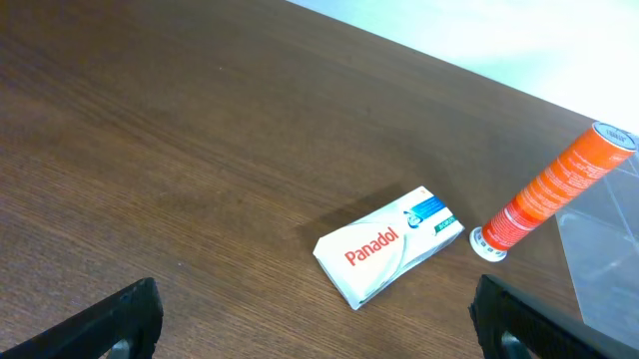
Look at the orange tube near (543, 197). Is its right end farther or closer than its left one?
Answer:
closer
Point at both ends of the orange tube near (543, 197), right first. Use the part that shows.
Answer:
(621, 130) and (478, 253)
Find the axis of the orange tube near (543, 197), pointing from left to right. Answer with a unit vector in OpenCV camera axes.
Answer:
(0.21, -0.65, -0.73)
